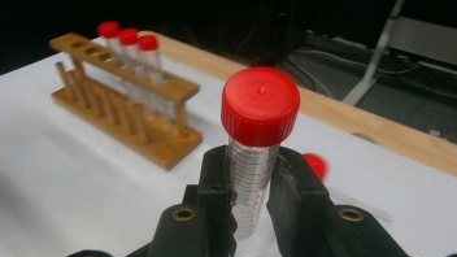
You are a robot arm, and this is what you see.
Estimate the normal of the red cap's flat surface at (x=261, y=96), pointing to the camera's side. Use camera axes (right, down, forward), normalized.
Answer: [0.00, -0.59, -0.81]
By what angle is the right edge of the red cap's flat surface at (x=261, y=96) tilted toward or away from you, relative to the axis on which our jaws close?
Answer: Toward by 2 deg.
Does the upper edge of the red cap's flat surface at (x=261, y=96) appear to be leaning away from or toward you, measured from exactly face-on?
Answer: Away.
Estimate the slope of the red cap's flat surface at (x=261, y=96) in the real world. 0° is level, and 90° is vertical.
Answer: 14 deg.
